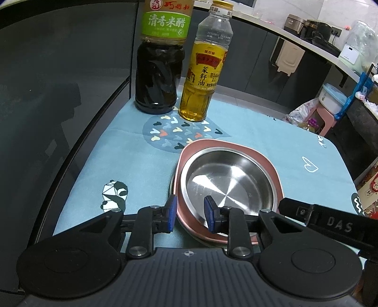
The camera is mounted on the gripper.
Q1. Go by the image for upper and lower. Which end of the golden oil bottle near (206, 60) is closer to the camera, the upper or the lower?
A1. The upper end

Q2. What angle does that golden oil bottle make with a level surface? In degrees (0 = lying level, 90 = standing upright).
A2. 87 degrees

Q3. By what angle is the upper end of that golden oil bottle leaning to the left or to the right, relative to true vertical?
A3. To the right by 1 degree

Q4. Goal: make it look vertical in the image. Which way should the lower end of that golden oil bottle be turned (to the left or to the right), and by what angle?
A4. Turn it to the right by 16 degrees

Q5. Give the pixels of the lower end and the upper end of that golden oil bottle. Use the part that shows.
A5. (189, 121) and (224, 1)

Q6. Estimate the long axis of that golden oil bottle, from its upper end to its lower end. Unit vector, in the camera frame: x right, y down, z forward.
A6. x=-0.22, y=0.70, z=0.68

